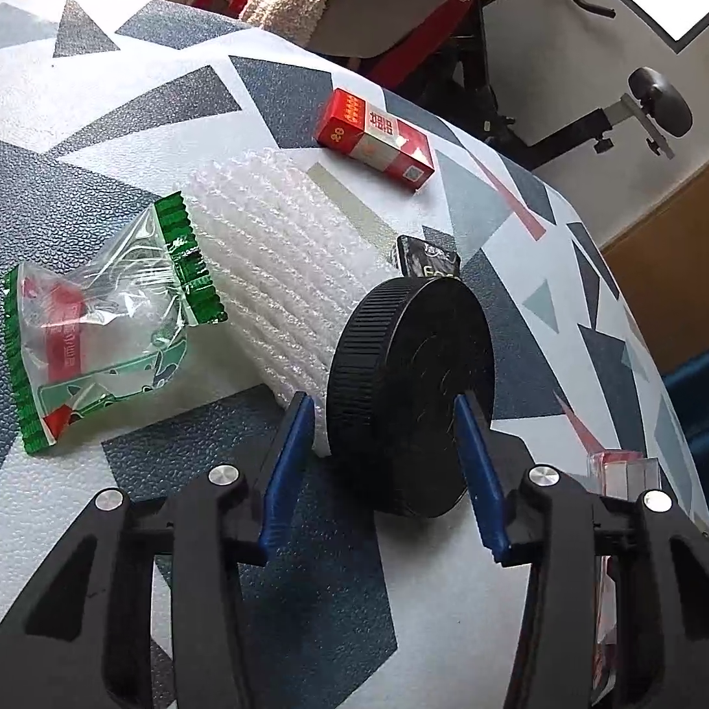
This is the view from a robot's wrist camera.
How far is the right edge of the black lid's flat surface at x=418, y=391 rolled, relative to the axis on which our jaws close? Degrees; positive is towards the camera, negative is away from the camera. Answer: -47
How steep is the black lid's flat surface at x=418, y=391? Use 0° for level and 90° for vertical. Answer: 29 deg
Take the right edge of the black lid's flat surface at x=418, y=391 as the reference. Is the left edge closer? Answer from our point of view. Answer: Yes
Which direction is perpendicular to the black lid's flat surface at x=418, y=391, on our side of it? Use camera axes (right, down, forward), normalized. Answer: (0.70, 0.04, -0.72)
